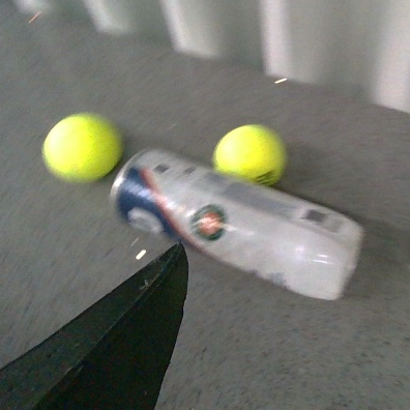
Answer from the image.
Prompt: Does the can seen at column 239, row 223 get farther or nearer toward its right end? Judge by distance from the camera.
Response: Nearer

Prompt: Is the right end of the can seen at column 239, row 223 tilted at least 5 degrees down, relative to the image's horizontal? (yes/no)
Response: Yes

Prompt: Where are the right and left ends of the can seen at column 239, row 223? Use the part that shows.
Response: column 353, row 270 and column 118, row 173

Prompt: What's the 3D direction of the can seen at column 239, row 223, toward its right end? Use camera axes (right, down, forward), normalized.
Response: (0.81, 0.35, -0.47)

